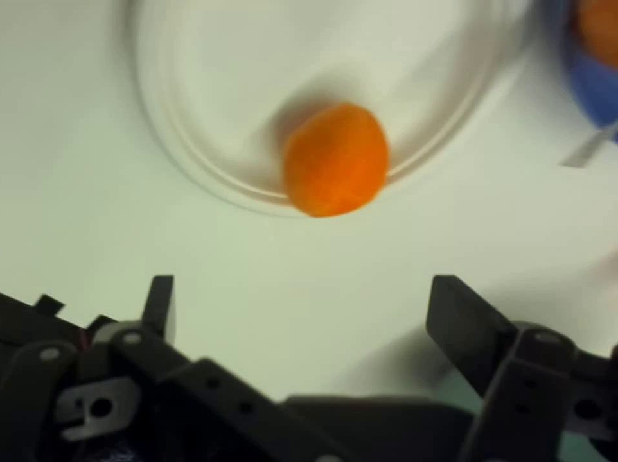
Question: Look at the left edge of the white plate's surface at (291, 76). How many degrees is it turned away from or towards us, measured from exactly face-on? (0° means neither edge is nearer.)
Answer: 12 deg towards

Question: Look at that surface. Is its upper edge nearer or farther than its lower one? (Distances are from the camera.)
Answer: Nearer

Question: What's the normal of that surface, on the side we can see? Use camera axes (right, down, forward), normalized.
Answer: [0.21, 0.63, -0.75]

